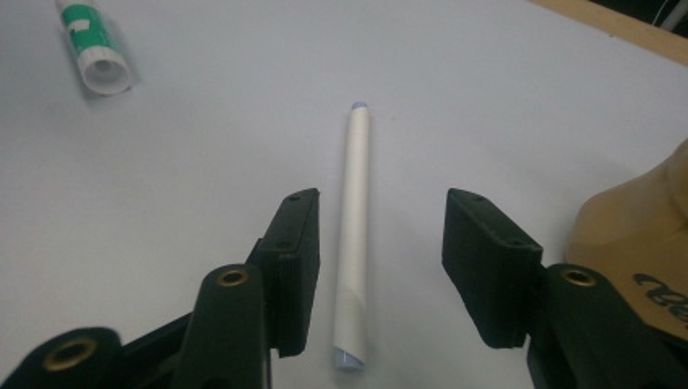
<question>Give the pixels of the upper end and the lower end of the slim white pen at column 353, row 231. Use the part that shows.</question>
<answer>column 360, row 102 and column 346, row 369</answer>
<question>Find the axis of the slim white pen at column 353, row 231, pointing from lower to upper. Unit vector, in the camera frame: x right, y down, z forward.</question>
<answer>[0.06, -0.81, 0.58]</answer>
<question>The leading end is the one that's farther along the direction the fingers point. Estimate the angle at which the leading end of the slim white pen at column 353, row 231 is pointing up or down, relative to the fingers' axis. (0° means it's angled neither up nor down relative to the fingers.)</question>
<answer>Up by 37°.</answer>
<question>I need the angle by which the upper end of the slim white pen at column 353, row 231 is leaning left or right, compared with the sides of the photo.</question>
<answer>Right by 3°.</answer>
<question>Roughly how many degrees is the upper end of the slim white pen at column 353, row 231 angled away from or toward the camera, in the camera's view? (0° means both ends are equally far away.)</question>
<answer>Away by 34°.</answer>
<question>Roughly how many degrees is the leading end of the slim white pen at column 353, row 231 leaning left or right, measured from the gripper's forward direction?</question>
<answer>Right by 4°.</answer>
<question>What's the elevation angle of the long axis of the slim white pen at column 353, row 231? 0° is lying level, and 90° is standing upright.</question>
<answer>1°.</answer>
